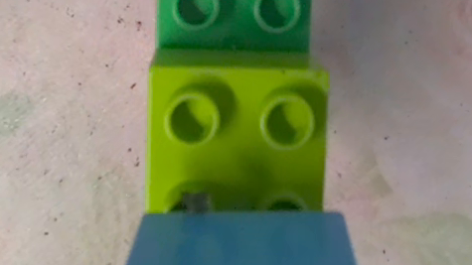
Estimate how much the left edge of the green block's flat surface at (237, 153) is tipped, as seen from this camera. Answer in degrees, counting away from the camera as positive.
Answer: 0
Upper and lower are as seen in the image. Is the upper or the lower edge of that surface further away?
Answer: The lower edge
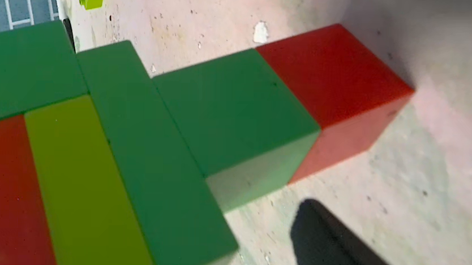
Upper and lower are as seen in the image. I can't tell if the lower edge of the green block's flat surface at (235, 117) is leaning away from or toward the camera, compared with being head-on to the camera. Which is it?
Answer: Toward the camera
